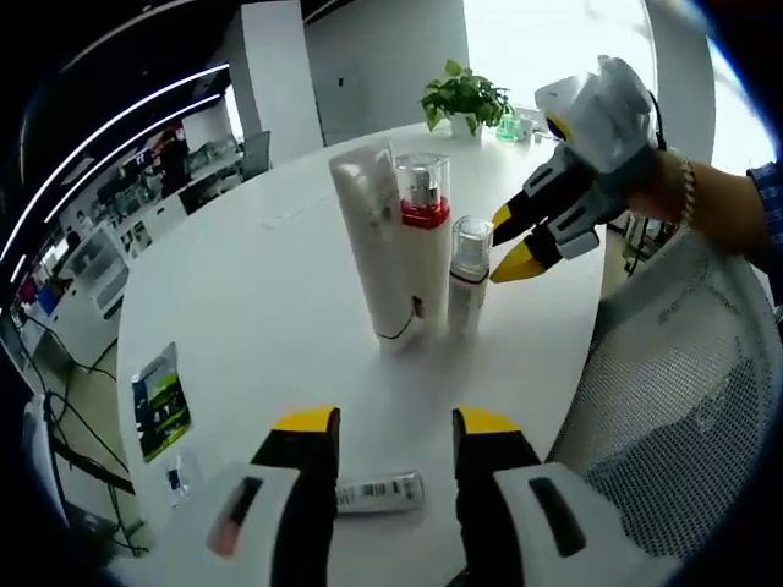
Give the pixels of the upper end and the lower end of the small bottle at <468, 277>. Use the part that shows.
<474, 217> and <460, 337>

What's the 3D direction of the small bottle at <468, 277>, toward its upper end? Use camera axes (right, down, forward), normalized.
x=-0.10, y=-0.73, z=-0.68

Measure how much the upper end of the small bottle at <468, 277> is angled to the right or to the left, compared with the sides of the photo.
Right by 7 degrees

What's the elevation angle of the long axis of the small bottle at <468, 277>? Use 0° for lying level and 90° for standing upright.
89 degrees

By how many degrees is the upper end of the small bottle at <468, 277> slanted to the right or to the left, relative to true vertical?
0 degrees

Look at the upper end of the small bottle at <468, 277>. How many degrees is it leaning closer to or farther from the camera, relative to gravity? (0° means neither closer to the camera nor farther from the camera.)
Farther by 1 degree

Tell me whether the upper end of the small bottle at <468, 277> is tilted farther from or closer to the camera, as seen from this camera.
Closer

